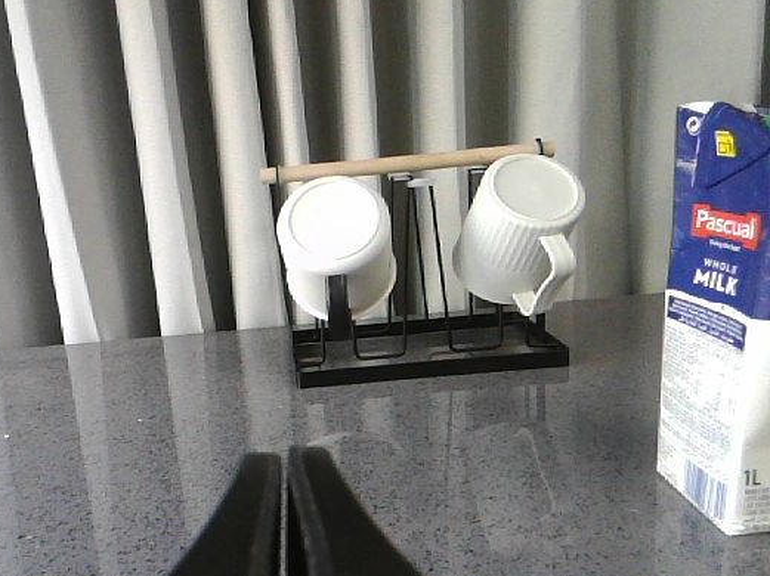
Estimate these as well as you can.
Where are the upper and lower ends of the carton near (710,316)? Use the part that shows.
(716,101) and (704,530)
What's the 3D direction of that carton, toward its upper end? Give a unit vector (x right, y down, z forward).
(-0.06, -0.98, -0.17)
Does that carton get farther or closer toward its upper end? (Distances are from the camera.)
closer
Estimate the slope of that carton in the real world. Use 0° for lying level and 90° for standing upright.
86 degrees
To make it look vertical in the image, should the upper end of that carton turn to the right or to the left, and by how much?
turn it 2 degrees to the left
